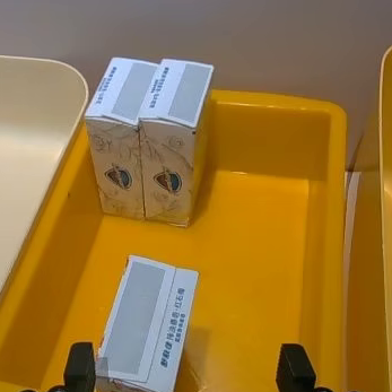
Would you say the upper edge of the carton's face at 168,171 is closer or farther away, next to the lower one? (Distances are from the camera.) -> Closer.
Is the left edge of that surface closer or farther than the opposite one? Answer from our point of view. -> Farther.
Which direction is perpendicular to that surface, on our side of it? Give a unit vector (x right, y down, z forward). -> [-0.20, 0.73, -0.65]
